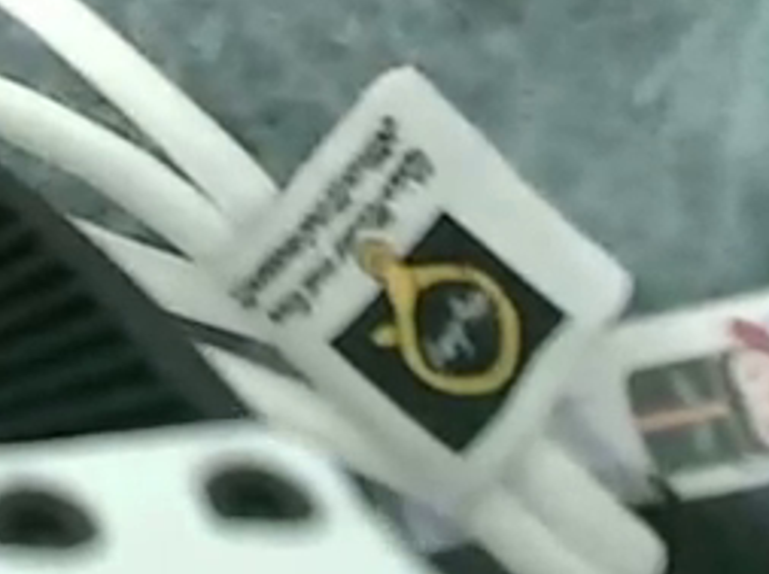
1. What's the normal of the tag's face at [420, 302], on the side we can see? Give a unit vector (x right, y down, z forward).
(0.16, 0.12, -0.98)
